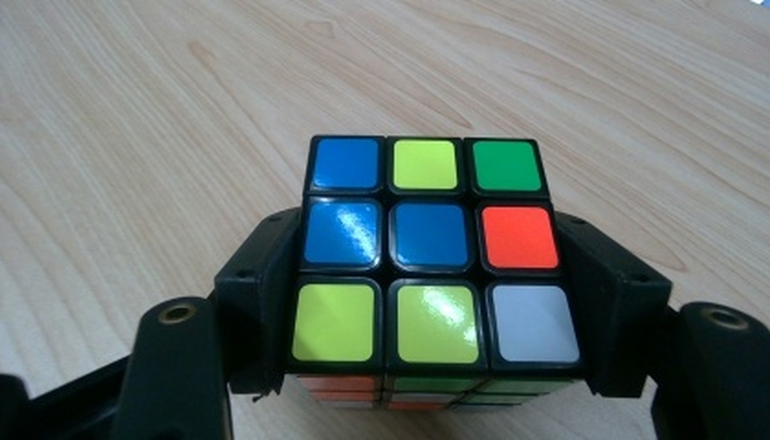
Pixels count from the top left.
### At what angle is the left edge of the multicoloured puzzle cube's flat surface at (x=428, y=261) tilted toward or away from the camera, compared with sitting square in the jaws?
0°

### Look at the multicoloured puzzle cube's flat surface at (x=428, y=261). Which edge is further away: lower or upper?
Upper

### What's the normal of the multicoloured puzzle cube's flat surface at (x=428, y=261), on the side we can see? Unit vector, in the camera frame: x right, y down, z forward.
x=0.01, y=-0.51, z=-0.86

